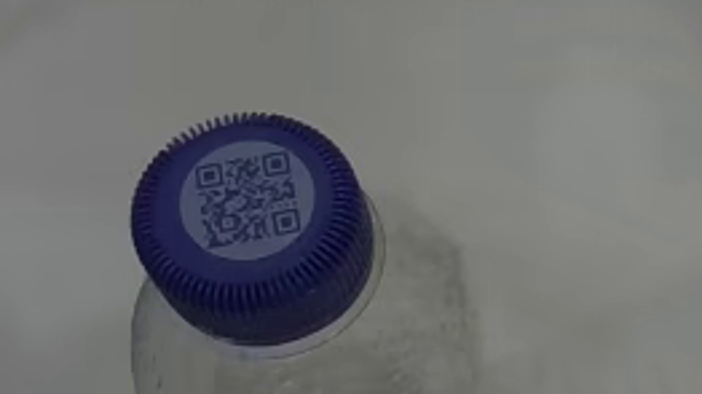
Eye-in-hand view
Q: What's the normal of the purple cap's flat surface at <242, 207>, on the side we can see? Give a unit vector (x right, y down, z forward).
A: x=-0.11, y=-0.47, z=-0.87
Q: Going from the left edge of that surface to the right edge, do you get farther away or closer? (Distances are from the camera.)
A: closer
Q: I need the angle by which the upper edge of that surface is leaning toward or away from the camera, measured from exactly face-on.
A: away by 28°
